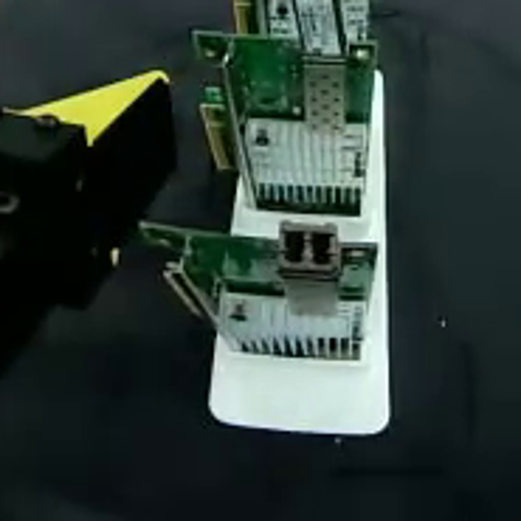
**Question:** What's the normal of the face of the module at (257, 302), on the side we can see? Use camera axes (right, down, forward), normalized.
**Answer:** [-0.11, 0.89, -0.45]

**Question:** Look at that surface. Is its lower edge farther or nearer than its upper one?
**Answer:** farther

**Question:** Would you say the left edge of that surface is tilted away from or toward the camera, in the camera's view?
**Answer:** away

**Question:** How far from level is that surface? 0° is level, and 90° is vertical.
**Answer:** 84°

